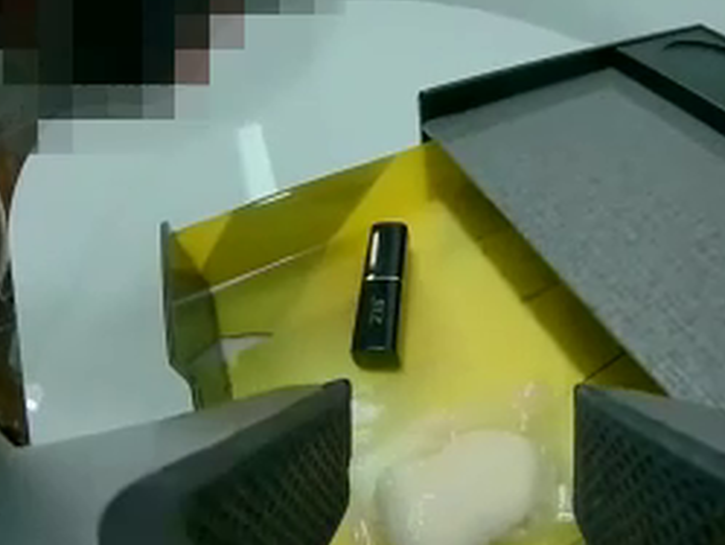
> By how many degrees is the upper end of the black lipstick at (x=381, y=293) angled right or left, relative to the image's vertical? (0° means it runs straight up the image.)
7 degrees right
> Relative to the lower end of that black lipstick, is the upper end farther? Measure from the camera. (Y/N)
Y
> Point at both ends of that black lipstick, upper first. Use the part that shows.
(x=390, y=221) and (x=373, y=367)
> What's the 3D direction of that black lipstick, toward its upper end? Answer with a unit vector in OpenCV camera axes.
[0.13, -0.81, 0.57]
